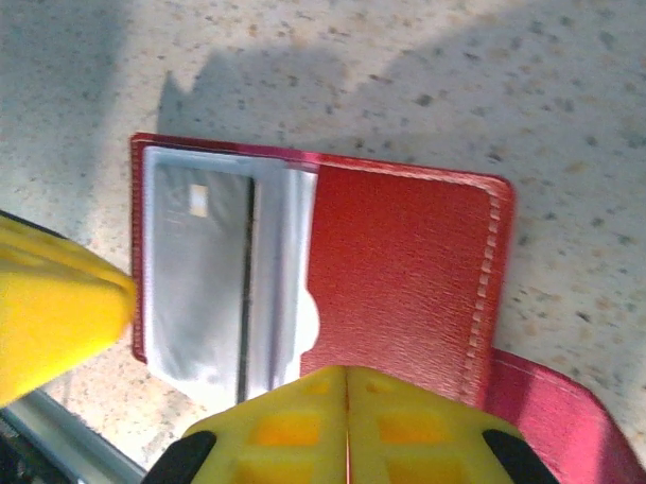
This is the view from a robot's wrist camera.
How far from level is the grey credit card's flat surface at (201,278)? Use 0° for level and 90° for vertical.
1°
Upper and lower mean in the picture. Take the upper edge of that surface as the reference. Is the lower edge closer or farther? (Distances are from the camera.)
Farther
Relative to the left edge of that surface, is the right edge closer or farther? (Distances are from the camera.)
Closer
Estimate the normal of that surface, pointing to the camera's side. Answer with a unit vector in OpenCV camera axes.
[-0.57, 0.15, -0.81]
